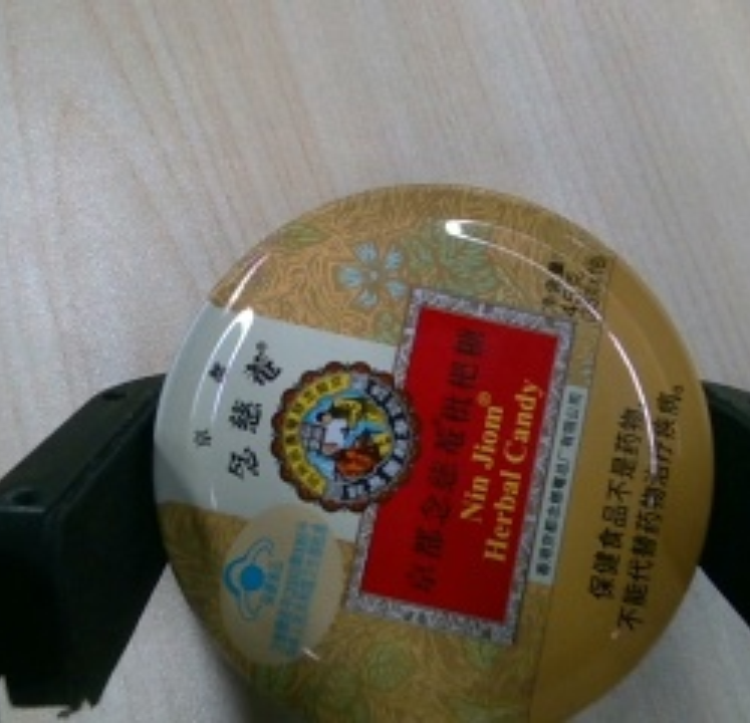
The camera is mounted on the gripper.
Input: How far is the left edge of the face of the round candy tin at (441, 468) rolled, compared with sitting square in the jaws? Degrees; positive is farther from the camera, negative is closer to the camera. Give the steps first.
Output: Normal (right, down, forward): (0.03, -0.10, -0.99)
Line between the fingertips: (1.00, 0.01, 0.03)
Result: 0
